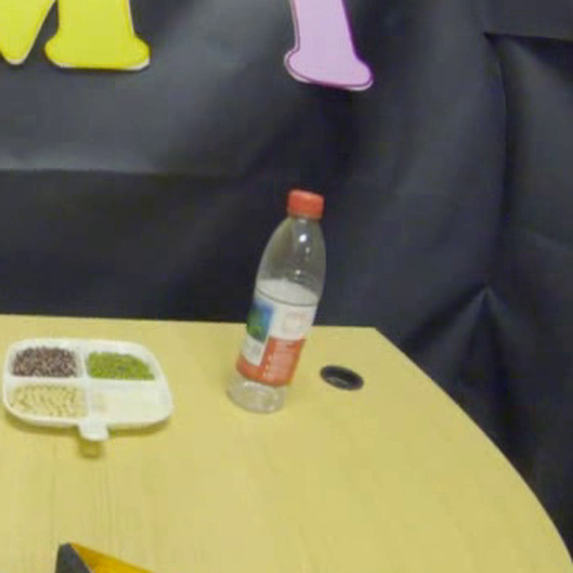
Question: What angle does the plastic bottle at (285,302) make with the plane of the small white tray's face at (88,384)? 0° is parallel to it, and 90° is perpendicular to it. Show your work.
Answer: Ends: upper (309,191); lower (248,410)
Axis, lower to upper (right, down, forward): (0.25, -0.95, -0.18)
Other normal: (0.22, -0.92, -0.32)
Result: 81°

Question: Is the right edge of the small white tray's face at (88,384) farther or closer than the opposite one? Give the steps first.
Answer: Normal (right, down, forward): (0.22, -0.92, -0.32)
Result: farther

